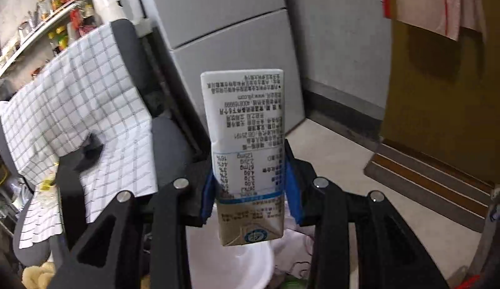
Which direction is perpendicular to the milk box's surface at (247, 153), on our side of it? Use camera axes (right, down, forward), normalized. [0.19, 0.22, -0.96]
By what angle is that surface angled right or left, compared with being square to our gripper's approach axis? right by 11 degrees
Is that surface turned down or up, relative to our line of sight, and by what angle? down by 16 degrees
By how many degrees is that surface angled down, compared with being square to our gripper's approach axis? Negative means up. -15
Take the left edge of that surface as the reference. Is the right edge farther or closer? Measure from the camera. farther
